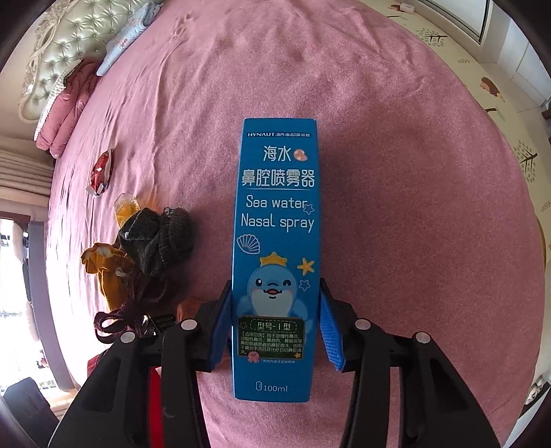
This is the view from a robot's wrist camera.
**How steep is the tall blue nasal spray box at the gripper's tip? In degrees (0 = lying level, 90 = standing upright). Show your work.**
Ends: lower <271, 402>; upper <279, 117>
Axis, upper to lower (right, down, forward): x=-0.03, y=0.98, z=-0.18
Up: x=-0.36, y=-0.13, z=-0.92
Result: 3°

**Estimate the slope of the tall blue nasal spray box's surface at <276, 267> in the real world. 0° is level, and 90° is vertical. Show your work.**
Normal (right, down, forward): x=-0.05, y=-0.18, z=-0.98
Up: x=-0.36, y=-0.13, z=-0.92
Result: 19°

